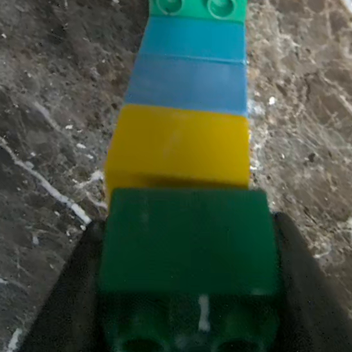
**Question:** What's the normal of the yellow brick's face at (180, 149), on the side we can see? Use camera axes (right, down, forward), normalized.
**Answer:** (-0.06, -0.55, -0.84)

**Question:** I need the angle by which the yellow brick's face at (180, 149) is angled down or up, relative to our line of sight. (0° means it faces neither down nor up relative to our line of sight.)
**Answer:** 36° up

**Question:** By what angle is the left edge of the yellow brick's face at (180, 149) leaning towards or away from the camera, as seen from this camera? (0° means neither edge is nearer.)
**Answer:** 4° away

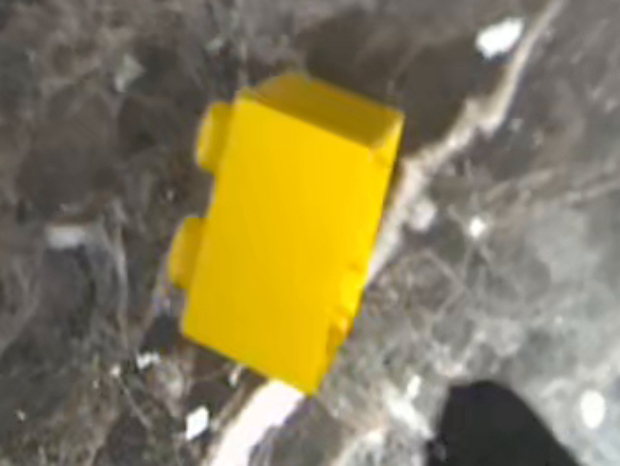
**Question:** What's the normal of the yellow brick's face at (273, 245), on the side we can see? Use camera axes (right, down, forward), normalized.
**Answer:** (-0.18, 0.27, -0.95)

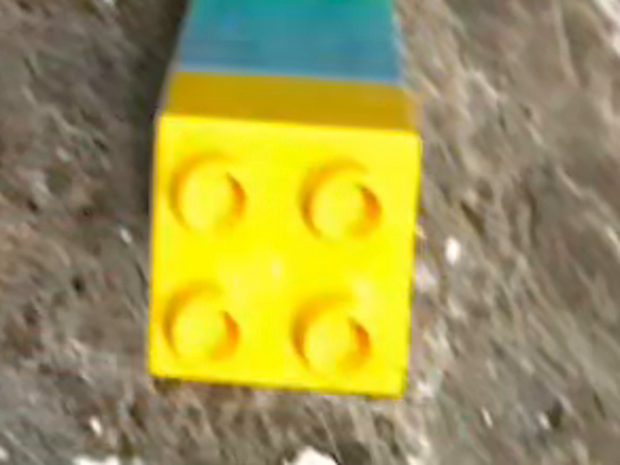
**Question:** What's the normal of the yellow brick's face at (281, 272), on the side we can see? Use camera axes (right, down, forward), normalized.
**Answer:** (0.04, 0.32, -0.95)

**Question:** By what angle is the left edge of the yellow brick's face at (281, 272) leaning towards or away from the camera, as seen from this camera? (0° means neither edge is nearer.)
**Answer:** 1° towards

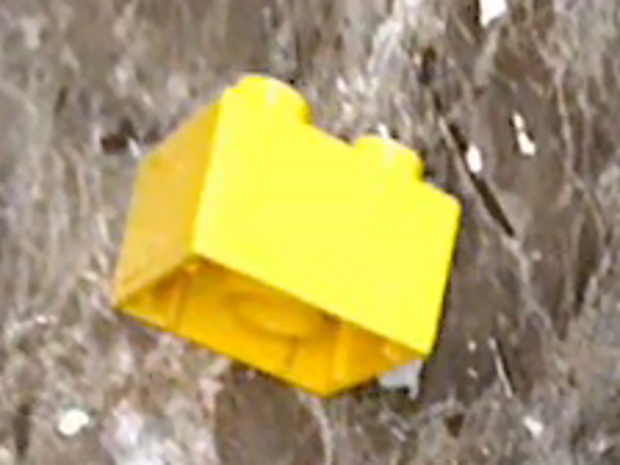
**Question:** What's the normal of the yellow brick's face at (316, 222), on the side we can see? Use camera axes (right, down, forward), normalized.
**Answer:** (0.41, -0.21, -0.89)

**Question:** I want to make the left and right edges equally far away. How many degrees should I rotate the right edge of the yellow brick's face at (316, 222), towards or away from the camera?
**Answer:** turn it 25° towards the camera

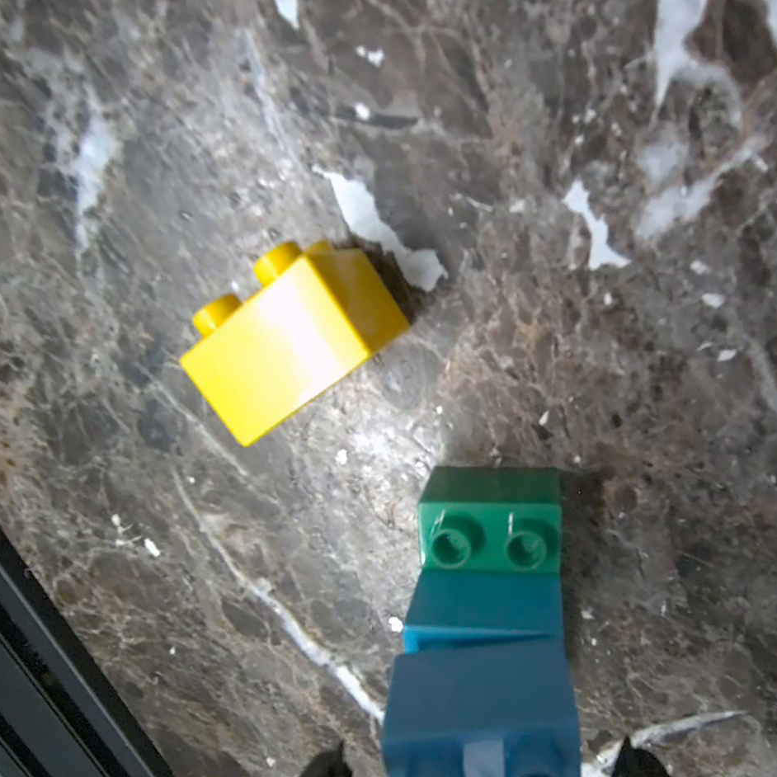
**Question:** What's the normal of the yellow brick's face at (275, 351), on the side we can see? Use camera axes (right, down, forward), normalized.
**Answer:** (-0.26, 0.25, -0.93)

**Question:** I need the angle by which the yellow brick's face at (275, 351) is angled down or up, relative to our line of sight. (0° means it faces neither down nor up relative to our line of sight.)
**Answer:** 13° down

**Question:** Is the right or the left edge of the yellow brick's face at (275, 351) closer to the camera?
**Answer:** right

